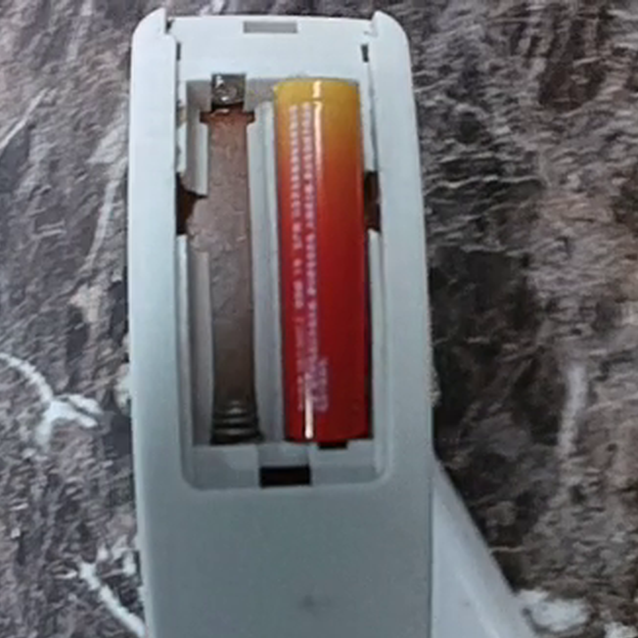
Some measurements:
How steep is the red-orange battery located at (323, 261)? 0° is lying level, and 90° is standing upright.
3°

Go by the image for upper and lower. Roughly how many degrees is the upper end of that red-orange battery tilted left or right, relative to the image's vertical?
2° left

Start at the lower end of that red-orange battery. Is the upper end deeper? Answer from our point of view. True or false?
True

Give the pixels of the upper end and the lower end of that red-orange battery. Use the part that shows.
(315, 80) and (328, 443)

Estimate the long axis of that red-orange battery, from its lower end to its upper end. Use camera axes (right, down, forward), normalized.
[-0.03, -1.00, 0.08]

